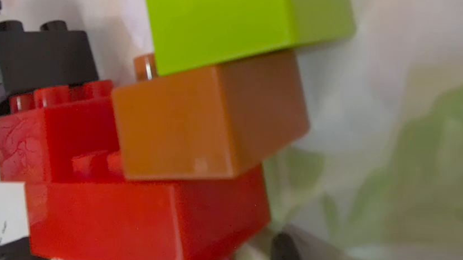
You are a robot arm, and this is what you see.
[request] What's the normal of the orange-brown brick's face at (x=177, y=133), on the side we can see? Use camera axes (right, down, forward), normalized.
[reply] [-0.53, 0.22, -0.82]
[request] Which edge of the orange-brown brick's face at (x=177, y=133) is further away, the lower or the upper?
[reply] The lower edge.
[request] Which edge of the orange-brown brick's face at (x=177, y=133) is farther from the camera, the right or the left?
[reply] The left edge.
